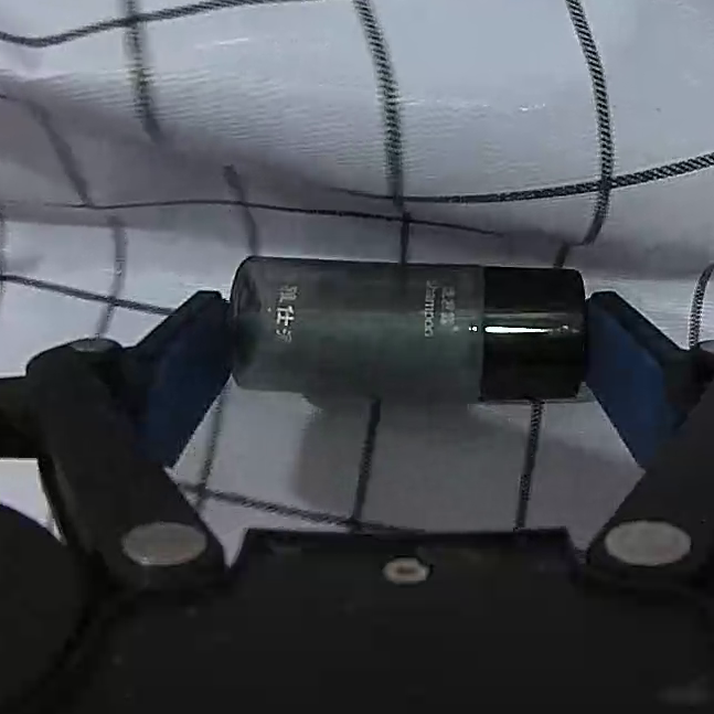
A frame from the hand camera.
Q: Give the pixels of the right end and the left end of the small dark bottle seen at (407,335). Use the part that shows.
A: (586,337) and (229,326)
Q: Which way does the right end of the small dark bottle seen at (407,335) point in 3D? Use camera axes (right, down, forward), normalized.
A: [0.99, 0.04, -0.13]
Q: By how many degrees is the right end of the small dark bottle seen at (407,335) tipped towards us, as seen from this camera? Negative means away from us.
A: 4
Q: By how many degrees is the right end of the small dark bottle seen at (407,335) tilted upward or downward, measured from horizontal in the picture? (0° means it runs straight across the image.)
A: 2° down
